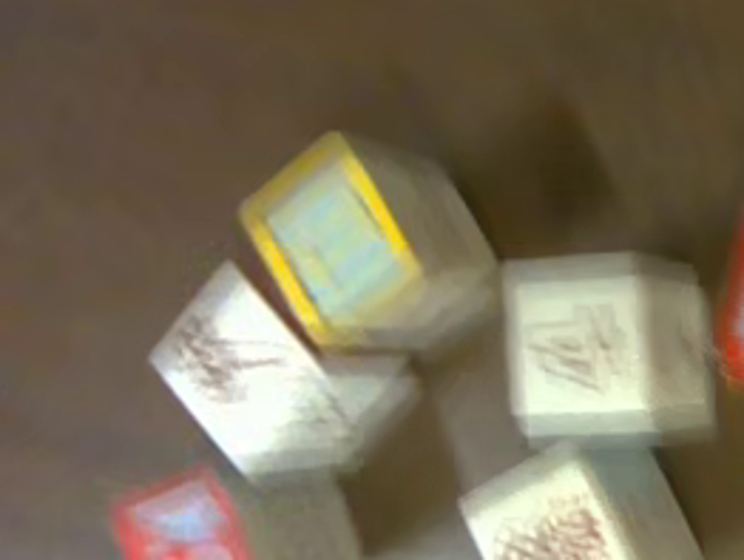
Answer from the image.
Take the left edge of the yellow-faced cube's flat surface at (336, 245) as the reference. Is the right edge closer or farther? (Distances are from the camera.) Closer
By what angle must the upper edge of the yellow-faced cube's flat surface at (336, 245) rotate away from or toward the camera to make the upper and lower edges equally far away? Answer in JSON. {"turn": "toward", "degrees": 6}
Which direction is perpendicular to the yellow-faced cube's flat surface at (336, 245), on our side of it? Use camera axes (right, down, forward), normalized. x=-0.65, y=-0.04, z=-0.76
